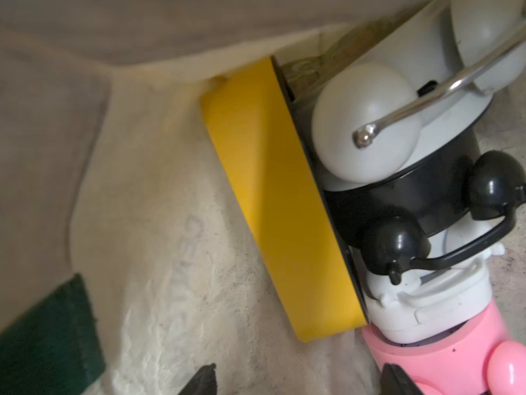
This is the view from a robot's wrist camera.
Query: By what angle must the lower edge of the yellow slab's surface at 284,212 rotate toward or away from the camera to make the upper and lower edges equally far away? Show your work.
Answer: Normal (right, down, forward): [-0.27, 0.24, -0.93]
Result: Turn it toward the camera by 17°
